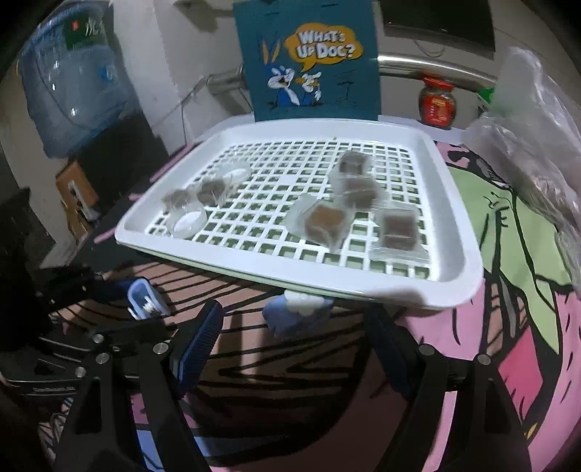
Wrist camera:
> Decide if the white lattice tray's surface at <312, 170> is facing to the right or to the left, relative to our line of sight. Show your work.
Normal (right, down, forward): (-0.15, -0.69, -0.71)
Result: Left
